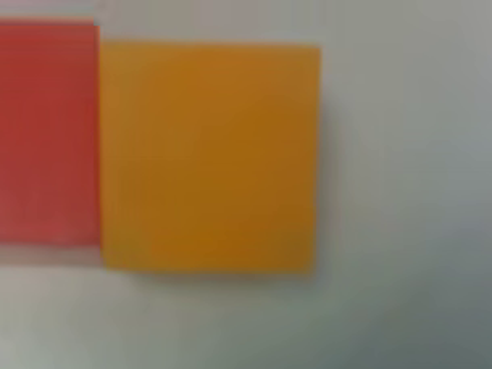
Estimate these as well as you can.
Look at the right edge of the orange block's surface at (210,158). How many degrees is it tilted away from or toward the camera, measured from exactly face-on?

6 deg away

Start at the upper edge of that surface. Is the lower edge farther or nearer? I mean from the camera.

nearer

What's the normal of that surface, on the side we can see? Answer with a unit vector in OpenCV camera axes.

(0.14, -0.16, -0.98)

